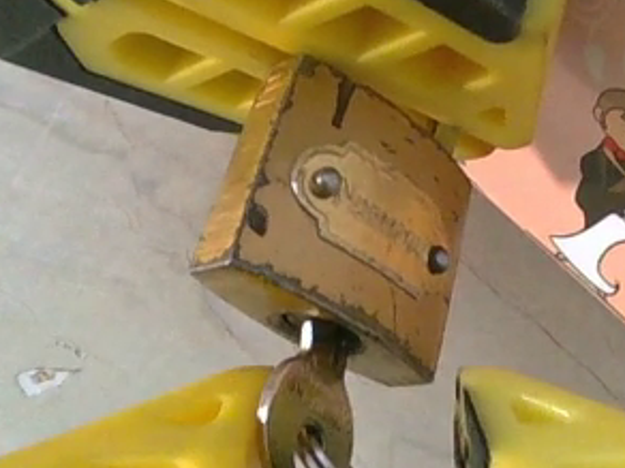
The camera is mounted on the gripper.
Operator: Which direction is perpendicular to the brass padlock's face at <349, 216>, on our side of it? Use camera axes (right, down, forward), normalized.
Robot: [0.58, -0.14, -0.80]
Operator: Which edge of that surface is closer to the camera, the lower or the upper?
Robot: lower
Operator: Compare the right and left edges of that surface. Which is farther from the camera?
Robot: right
